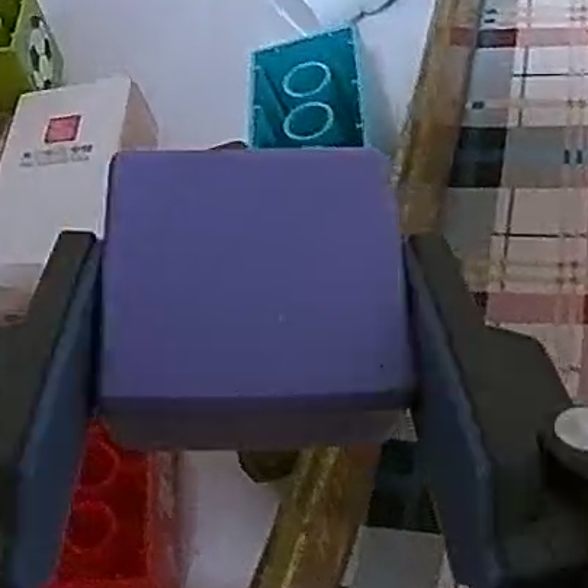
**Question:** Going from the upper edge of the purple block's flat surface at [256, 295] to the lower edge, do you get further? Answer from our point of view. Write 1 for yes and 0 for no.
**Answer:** 0

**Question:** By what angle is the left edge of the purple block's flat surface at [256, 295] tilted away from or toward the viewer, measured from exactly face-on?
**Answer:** 2° toward.

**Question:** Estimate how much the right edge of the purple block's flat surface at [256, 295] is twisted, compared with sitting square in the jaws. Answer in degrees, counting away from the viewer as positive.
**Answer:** 1

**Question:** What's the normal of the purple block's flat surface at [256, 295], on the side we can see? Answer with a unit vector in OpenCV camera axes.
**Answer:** [0.06, -0.43, -0.90]

